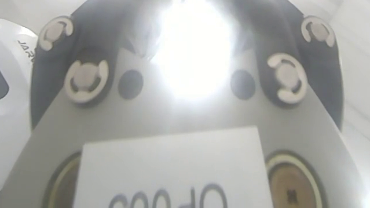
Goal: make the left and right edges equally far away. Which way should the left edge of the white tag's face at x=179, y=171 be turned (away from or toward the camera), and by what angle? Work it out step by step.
Normal (right, down, forward): (-0.01, -0.21, -0.98)
Result: turn it toward the camera by 1°
